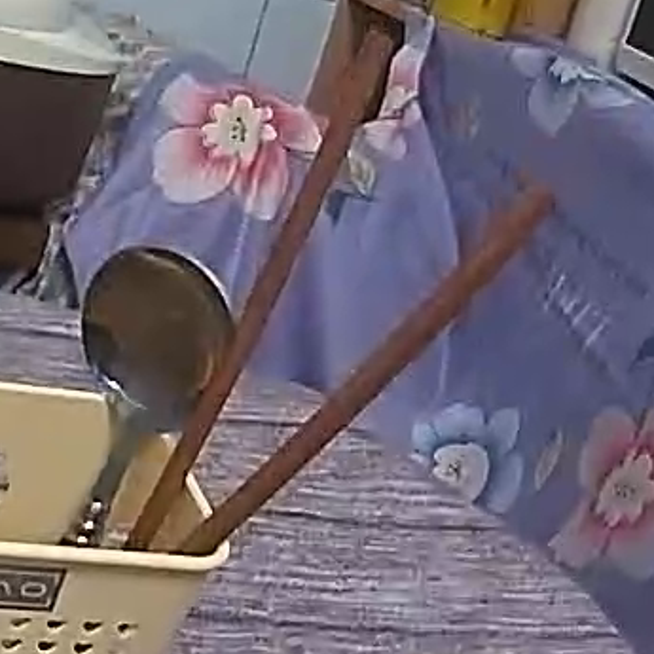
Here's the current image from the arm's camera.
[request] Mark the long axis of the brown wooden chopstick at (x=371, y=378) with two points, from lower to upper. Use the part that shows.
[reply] (x=185, y=557) and (x=547, y=191)
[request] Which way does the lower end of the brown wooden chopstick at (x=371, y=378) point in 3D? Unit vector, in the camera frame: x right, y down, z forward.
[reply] (-0.70, 0.70, 0.12)
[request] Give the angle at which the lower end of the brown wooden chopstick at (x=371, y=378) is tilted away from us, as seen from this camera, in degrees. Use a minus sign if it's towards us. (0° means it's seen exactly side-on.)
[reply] 7
